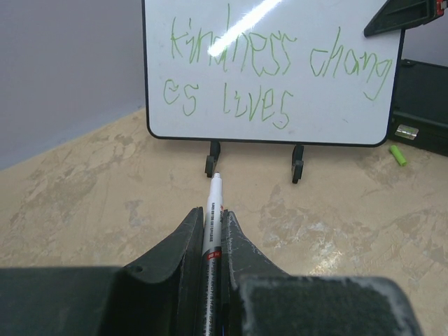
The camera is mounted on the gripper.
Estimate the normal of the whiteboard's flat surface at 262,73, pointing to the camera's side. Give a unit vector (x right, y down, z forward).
x=-0.15, y=0.22, z=-0.96
